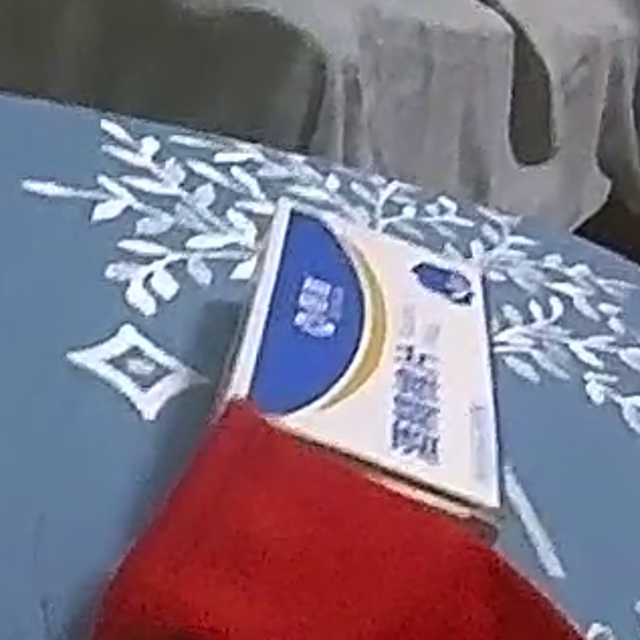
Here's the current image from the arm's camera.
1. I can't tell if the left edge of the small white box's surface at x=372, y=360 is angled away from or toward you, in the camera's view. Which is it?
Toward.
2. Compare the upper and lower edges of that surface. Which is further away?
Upper.
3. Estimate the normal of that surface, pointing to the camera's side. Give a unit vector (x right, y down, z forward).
(0.32, -0.84, -0.45)
